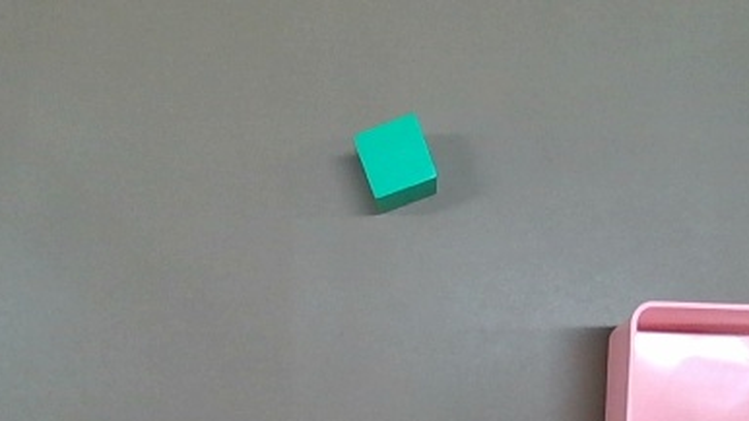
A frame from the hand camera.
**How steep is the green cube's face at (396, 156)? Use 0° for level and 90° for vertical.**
2 degrees

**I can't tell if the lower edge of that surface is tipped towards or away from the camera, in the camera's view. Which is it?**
towards

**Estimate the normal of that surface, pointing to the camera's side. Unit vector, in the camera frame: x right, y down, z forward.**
x=-0.09, y=-0.18, z=-0.98

